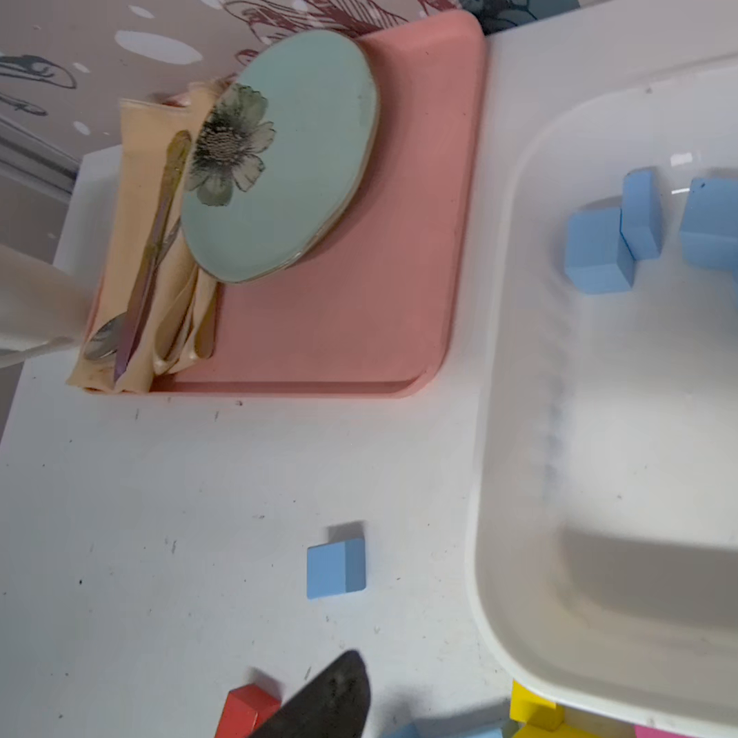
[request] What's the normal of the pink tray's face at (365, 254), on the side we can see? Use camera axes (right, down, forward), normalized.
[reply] [-0.69, -0.25, -0.68]
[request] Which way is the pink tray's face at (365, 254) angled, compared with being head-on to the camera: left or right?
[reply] Left
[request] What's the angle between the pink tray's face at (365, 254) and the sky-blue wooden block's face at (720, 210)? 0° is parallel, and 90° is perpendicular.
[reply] 6 degrees
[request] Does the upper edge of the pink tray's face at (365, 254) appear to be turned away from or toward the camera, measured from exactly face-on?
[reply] Away
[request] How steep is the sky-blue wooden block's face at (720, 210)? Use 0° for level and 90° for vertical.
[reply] 6 degrees
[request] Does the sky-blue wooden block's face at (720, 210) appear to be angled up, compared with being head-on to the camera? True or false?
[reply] True
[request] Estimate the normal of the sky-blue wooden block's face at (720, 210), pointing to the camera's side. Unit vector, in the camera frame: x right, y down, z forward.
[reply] [-0.68, -0.15, -0.72]
